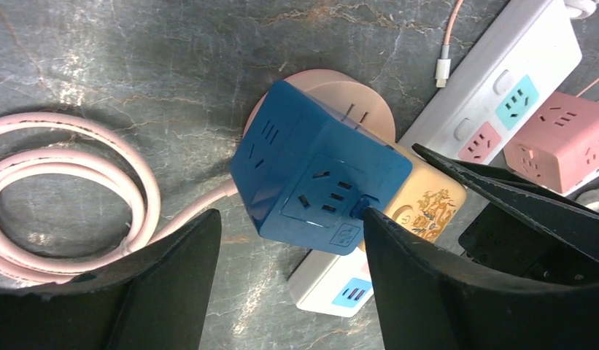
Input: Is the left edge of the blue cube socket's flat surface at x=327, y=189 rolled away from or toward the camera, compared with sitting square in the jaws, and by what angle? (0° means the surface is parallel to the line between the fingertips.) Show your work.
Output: Normal (right, down, forward): x=0.34, y=0.48, z=-0.81
Line between the fingertips: x=1.00, y=-0.01, z=0.02
Result: 19 deg toward the camera
